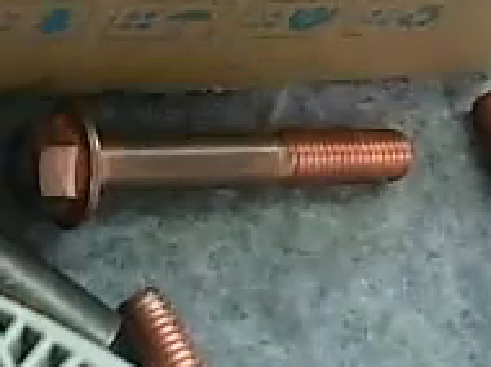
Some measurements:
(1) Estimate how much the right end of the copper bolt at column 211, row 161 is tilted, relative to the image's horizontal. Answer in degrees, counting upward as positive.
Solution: 3
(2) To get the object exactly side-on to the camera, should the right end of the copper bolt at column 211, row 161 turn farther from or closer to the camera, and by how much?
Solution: turn it closer to the camera by 33°
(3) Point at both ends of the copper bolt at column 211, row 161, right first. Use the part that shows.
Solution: column 411, row 153 and column 21, row 170
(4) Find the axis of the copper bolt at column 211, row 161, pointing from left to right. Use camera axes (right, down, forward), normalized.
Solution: (0.83, -0.05, 0.56)
